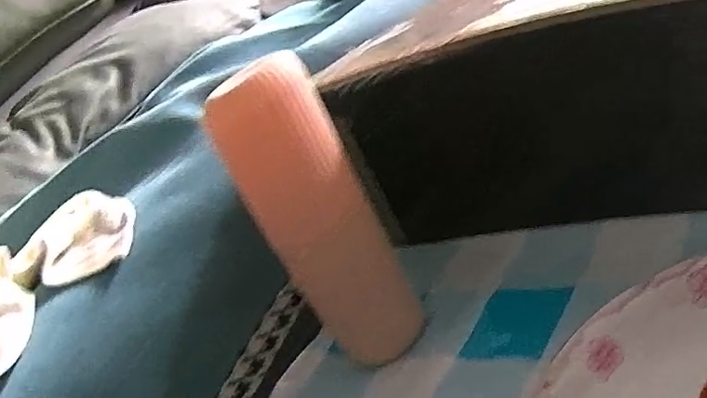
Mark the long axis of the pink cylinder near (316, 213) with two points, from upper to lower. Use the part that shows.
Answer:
(243, 69) and (399, 355)
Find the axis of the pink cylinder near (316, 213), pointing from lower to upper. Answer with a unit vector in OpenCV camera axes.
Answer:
[-0.46, -0.82, -0.34]
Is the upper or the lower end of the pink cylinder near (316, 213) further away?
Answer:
Lower.
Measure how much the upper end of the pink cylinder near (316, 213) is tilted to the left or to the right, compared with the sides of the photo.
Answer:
29° left.
